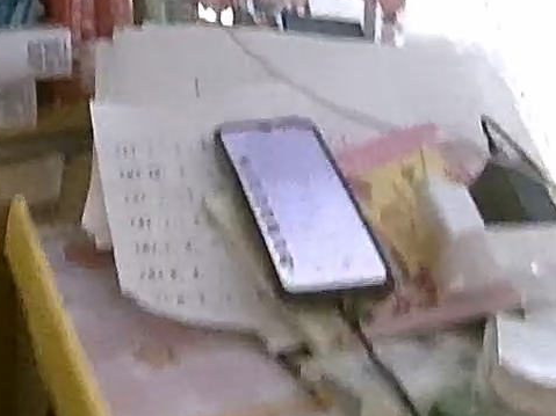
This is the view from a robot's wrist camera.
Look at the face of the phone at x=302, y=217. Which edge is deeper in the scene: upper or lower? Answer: Upper.
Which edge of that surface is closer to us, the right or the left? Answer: Left.
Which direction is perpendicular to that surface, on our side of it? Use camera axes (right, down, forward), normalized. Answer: (0.13, -0.75, -0.65)
